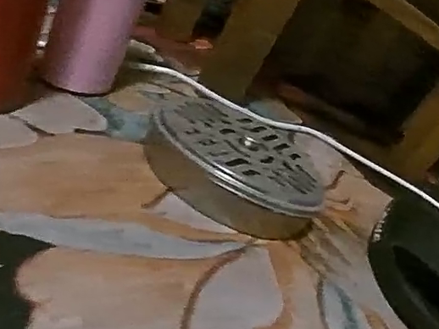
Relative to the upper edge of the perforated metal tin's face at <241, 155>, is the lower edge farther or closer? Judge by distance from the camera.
closer
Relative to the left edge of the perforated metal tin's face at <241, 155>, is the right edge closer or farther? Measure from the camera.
farther
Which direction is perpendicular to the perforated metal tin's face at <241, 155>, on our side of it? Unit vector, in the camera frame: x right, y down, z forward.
x=0.45, y=-0.79, z=-0.42
